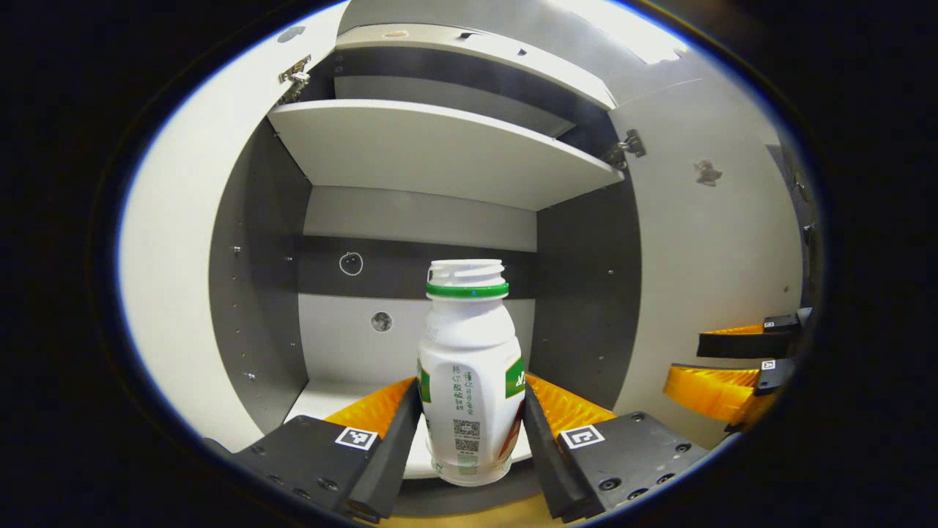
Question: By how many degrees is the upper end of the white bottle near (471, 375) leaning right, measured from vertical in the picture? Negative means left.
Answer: -1

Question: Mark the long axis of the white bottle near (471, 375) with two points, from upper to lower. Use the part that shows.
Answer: (469, 259) and (473, 485)

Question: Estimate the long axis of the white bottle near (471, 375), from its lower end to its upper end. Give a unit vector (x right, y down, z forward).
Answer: [-0.02, -1.00, 0.07]

